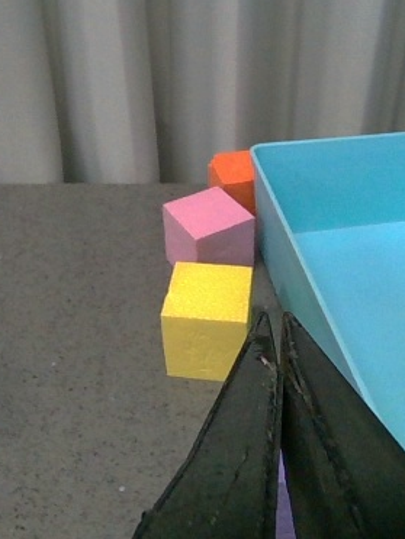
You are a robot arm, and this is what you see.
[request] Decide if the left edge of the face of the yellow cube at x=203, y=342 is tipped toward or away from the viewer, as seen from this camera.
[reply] Away from the viewer
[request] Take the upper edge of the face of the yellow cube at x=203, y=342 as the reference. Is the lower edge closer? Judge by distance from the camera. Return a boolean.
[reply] False
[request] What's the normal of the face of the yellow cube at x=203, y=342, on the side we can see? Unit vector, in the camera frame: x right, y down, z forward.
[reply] [-0.16, 0.67, -0.72]
